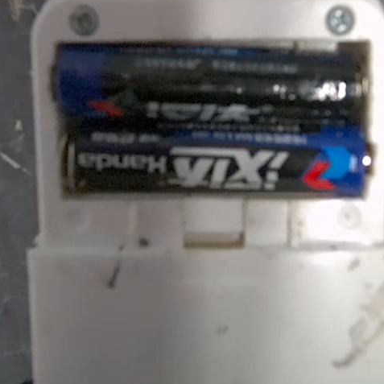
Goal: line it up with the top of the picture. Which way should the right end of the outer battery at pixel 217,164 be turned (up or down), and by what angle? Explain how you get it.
Ends: right 369,164; left 65,163
Result: 0 degrees

